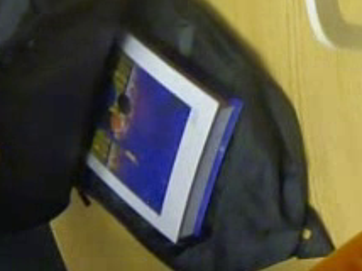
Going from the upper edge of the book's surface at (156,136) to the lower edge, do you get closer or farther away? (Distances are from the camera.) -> Farther away
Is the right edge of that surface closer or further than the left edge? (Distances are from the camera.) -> Closer
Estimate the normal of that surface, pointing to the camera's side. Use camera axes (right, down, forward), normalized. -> [-0.71, 0.17, -0.69]
